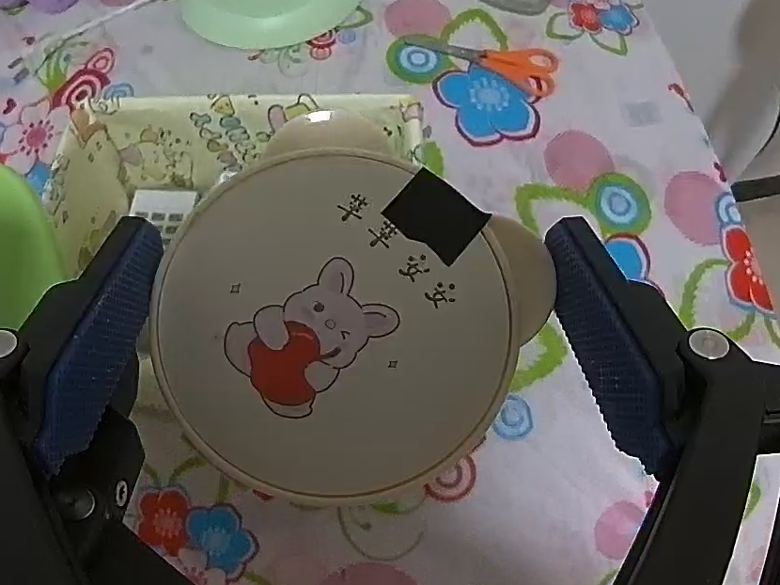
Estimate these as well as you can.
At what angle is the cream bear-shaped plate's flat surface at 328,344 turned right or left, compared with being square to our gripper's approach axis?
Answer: left by 4°
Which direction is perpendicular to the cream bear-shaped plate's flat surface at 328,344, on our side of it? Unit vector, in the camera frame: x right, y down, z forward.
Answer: [0.01, -0.05, -1.00]
